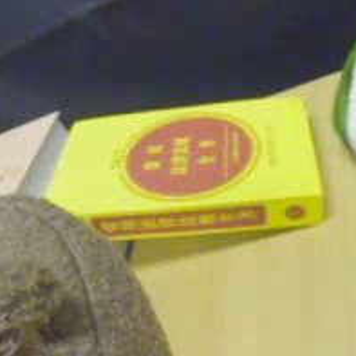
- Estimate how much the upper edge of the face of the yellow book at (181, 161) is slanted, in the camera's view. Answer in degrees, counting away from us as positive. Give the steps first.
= Normal (right, down, forward): x=-0.19, y=-0.70, z=-0.69
Result: 47
